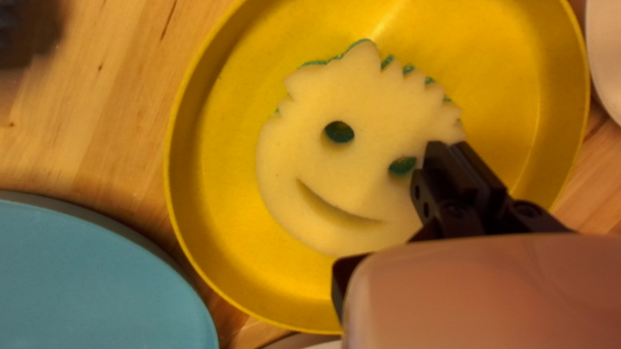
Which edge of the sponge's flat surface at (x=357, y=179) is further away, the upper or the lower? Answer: Lower.
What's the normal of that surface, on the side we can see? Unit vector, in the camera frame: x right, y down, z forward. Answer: [0.00, 0.40, -0.92]
